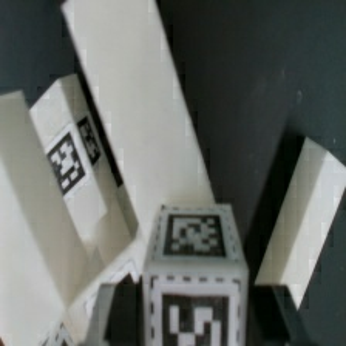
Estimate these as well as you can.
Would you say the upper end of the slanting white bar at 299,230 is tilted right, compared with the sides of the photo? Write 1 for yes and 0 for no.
1
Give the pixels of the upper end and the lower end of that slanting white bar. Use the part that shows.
330,154 and 271,302
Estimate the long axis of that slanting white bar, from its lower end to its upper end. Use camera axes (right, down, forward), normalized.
x=0.46, y=-0.85, z=-0.25
